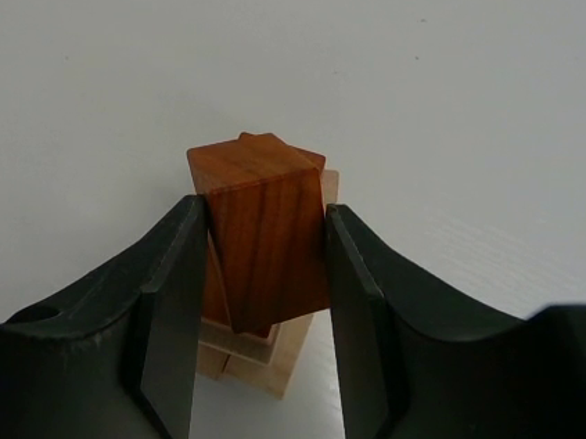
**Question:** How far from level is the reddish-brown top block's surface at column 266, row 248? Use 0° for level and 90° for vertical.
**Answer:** 41°.

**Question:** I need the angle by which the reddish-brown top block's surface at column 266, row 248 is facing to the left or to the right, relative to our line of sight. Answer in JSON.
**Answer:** {"direction": "right", "degrees": 14}

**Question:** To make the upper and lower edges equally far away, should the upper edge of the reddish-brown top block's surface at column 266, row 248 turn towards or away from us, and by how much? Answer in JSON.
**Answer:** {"turn": "away", "degrees": 25}

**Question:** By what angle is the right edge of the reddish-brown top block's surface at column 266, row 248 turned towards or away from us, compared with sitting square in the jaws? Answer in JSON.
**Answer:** {"direction": "away", "degrees": 13}

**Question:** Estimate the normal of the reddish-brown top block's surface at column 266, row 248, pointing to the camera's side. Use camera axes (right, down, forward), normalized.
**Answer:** x=0.27, y=0.37, z=-0.89

